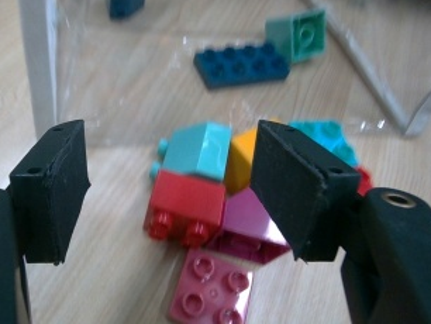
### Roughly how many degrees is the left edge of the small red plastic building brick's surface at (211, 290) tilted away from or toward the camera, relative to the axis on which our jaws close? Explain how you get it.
Normal (right, down, forward): x=0.25, y=-0.45, z=-0.86
Line between the fingertips: x=0.98, y=0.00, z=0.20
Result: 4° toward the camera

